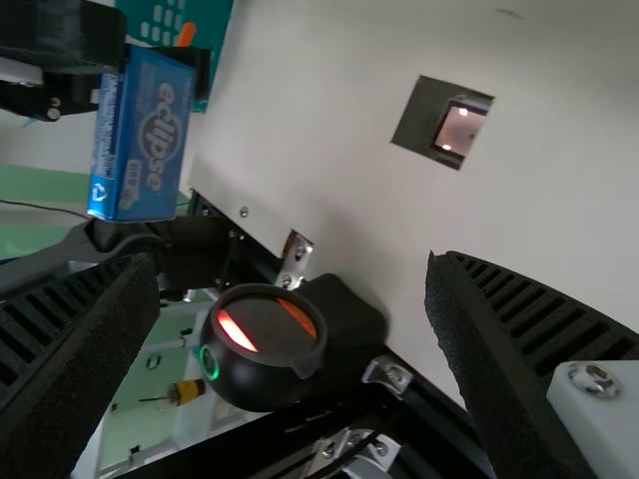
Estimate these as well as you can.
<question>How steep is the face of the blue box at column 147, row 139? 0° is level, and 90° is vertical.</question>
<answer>85 deg</answer>
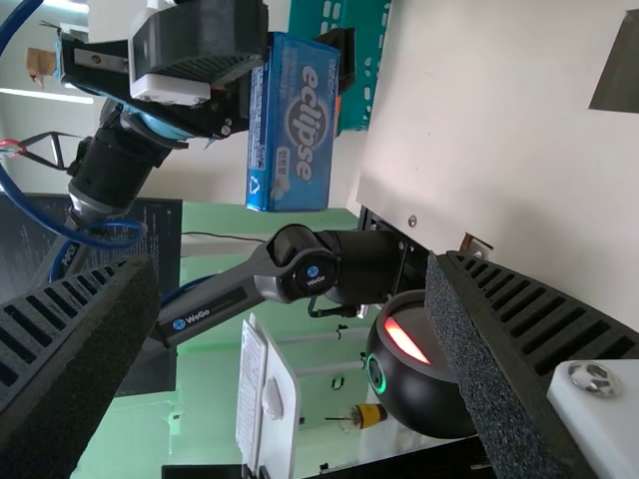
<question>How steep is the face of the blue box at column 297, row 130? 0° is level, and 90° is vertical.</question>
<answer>82 deg</answer>
